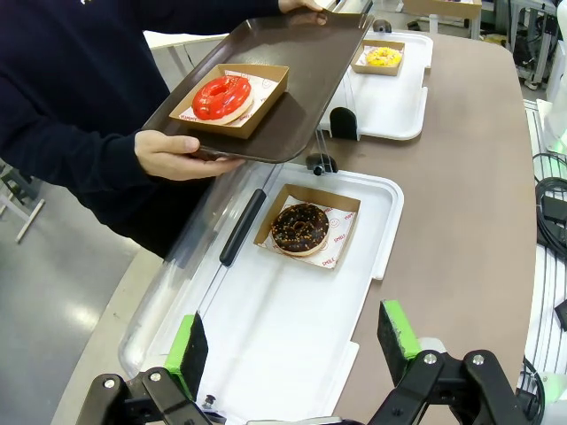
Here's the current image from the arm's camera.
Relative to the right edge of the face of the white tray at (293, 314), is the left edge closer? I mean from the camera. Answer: no
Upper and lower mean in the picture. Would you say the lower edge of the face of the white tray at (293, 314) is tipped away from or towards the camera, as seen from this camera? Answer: towards
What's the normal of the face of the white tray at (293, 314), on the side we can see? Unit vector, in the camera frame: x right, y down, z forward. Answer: (-0.25, -0.54, -0.81)
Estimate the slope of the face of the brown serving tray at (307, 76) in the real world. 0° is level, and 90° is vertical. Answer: 3°
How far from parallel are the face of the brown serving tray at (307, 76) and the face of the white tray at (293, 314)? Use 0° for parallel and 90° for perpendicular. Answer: 3°
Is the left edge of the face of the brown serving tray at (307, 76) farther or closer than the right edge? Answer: farther
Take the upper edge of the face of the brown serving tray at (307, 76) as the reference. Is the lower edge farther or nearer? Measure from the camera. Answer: nearer
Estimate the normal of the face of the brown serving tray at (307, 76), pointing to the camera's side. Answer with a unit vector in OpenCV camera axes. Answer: (-0.25, -0.49, -0.84)
